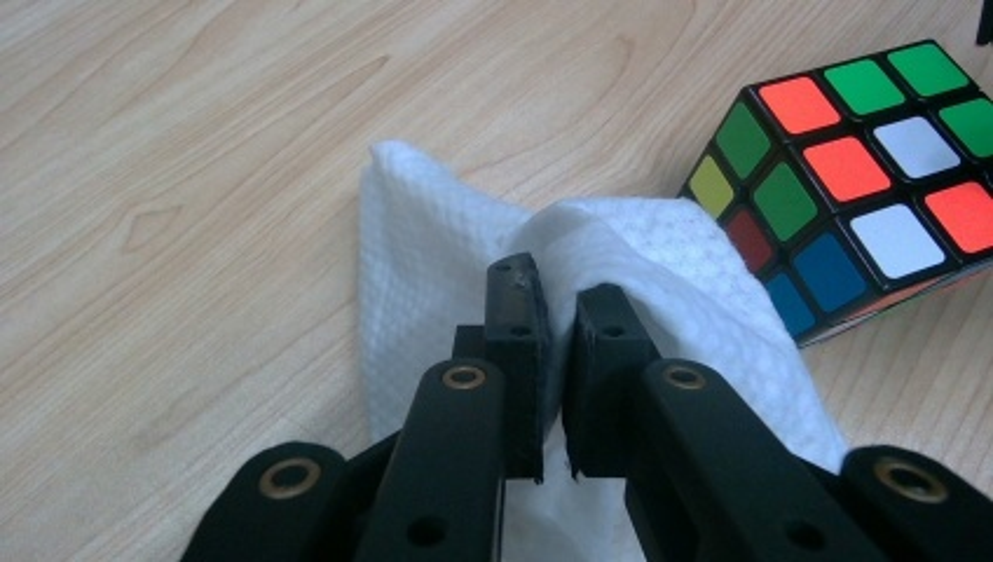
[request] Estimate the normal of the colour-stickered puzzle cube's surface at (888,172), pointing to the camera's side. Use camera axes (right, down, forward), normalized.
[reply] (0.02, -0.40, -0.92)
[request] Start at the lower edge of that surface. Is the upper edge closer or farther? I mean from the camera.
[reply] farther
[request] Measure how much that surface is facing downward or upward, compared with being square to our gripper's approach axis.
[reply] up by 41°
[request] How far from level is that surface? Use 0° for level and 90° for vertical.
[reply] 0°
